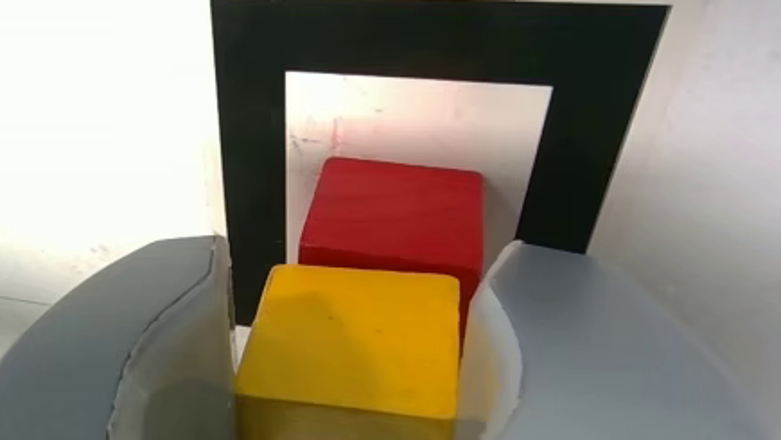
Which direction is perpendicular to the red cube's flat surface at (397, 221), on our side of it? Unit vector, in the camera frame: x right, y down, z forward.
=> [0.09, -0.81, -0.58]
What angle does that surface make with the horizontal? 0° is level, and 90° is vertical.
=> 89 degrees.
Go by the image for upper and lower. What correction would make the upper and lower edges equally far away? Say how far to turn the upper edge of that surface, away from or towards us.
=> Turn it 55 degrees towards us.
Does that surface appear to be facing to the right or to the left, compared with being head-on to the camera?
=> To the right.
